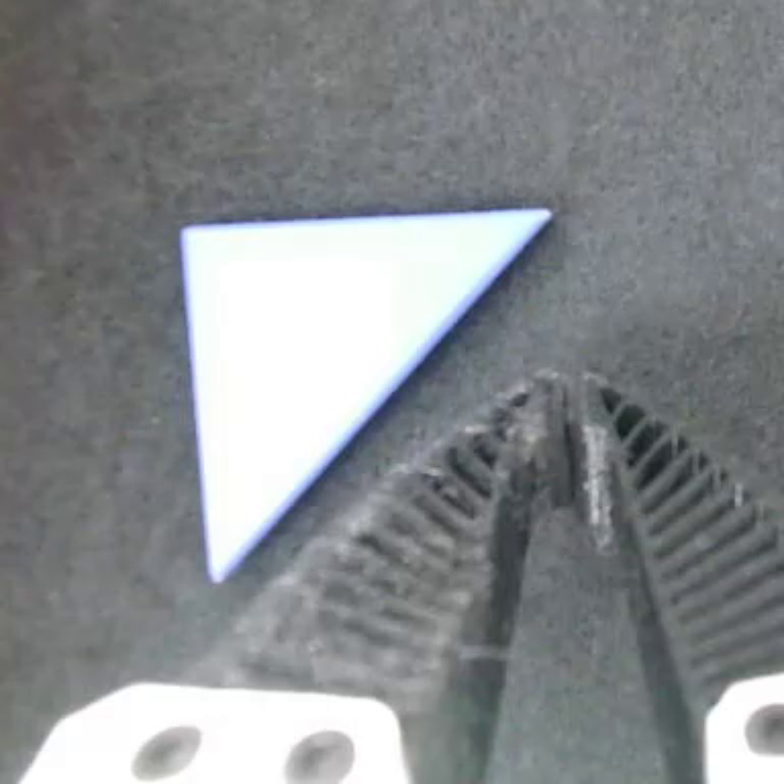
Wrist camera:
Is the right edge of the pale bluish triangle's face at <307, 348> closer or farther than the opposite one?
Closer.

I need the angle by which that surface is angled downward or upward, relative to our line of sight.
4° down.

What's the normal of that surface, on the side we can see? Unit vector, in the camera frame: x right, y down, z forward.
x=-0.19, y=0.12, z=-0.97

